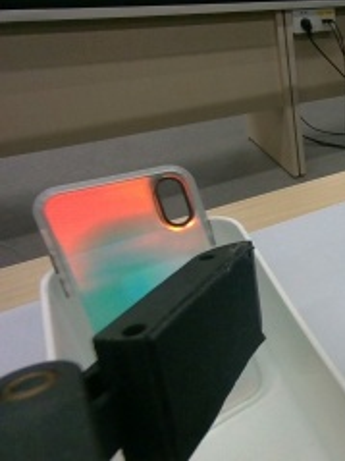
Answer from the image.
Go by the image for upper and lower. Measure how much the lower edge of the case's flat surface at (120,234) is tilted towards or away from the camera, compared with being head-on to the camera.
16° away.

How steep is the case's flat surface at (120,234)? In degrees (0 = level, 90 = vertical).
77°.

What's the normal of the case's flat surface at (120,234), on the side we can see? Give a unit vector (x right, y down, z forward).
(0.21, 0.26, -0.94)

